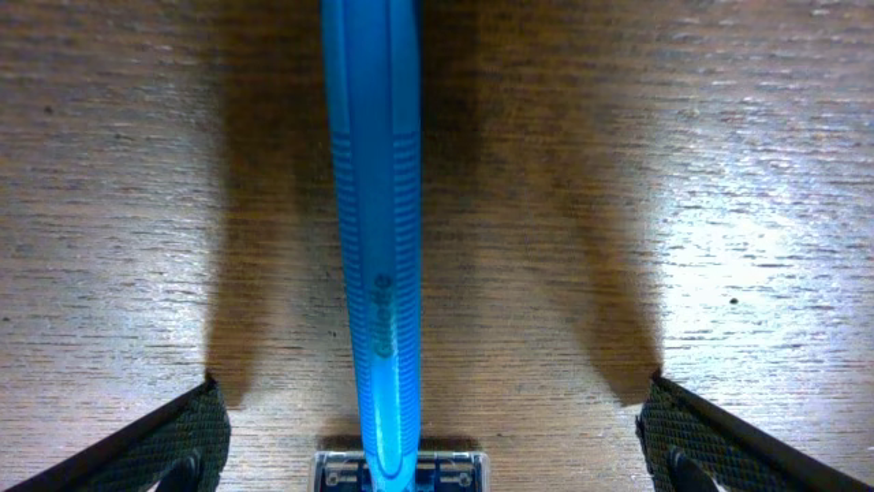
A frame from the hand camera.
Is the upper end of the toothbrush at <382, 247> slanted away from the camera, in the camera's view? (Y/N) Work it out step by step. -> Ends: upper <365, 0>; lower <399, 491>
Axis, lower to upper (right, down, forward): [0.00, -0.86, -0.50]
Result: N
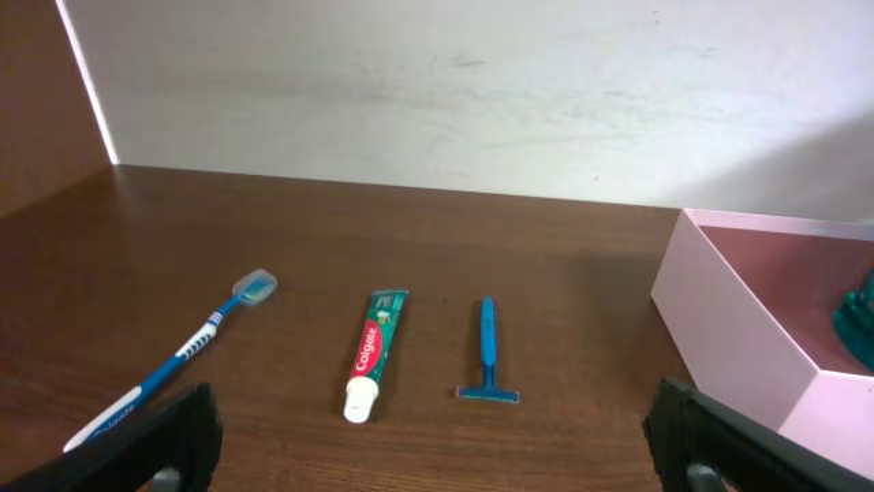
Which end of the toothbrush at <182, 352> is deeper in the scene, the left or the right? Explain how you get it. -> Ends: left <70, 457>; right <269, 272>
Axis, right to left (right, down, forward): [-0.25, 0.48, -0.84]
Result: The right end.
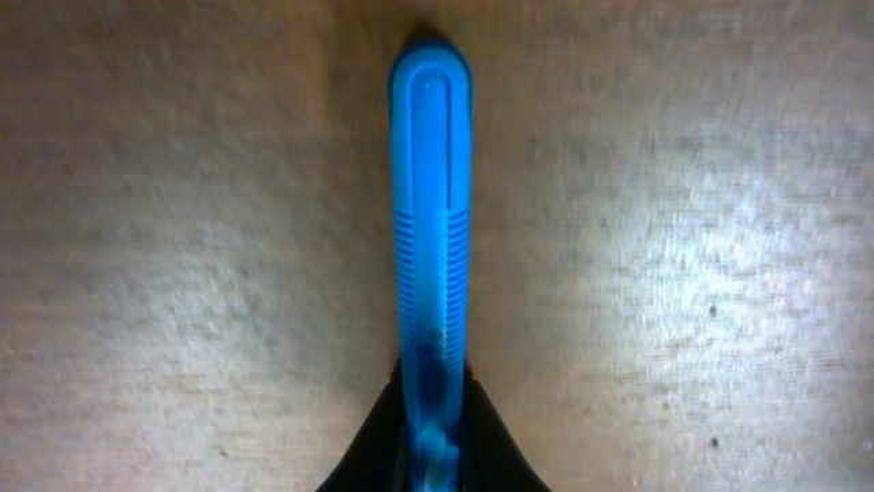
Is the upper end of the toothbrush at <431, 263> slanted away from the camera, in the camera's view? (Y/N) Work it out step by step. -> Ends: upper <430, 43>; lower <433, 491>
Axis, lower to upper (right, down, forward): [0.00, -0.92, -0.40]
Result: N
